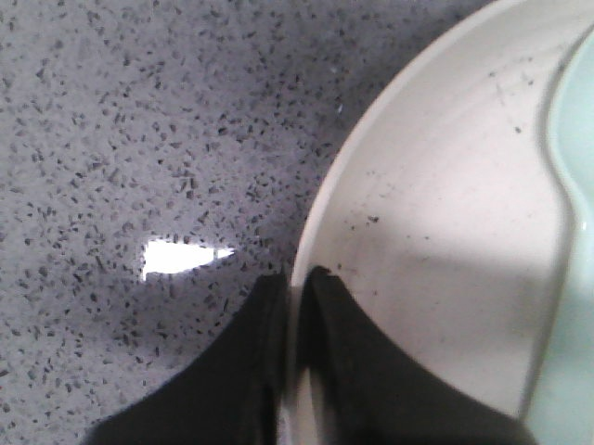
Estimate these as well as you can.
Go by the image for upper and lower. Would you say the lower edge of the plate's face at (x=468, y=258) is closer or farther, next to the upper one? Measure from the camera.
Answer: farther
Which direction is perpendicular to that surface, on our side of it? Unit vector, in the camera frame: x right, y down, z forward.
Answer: [0.03, 0.14, -0.99]
